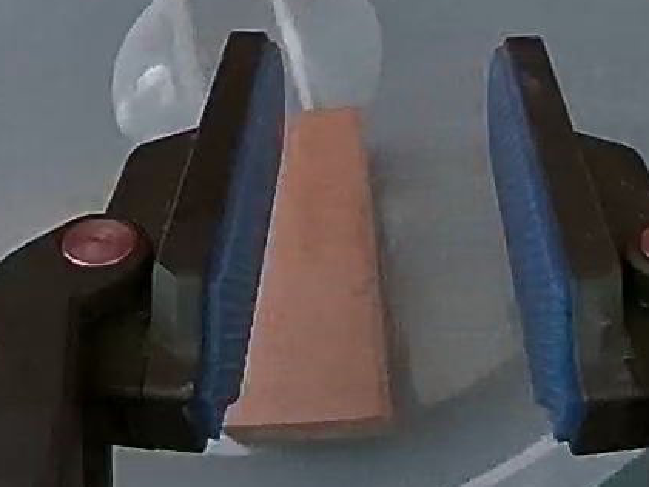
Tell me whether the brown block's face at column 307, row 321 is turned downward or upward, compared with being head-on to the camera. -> Upward.
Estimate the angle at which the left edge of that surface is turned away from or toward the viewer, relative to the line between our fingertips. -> Away from the viewer by 10°.
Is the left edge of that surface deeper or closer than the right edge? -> Deeper.
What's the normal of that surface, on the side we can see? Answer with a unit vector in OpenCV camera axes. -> x=-0.21, y=-0.32, z=-0.92
